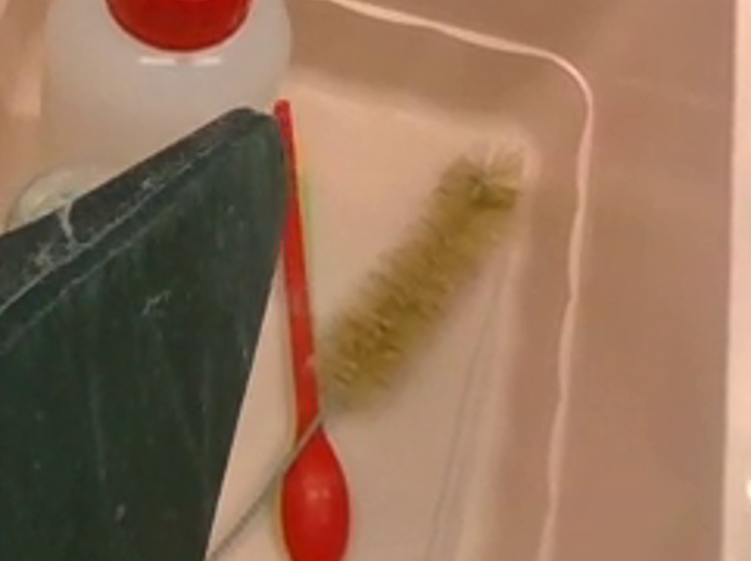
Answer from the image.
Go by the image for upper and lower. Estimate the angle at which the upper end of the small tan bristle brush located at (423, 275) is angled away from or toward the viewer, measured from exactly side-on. 21 degrees away from the viewer
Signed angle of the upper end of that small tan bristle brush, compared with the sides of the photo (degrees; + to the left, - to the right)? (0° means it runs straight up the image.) -35
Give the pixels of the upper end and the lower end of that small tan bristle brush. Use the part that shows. (510, 151) and (331, 407)
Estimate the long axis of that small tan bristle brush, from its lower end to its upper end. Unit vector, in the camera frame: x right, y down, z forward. (0.55, -0.76, 0.34)
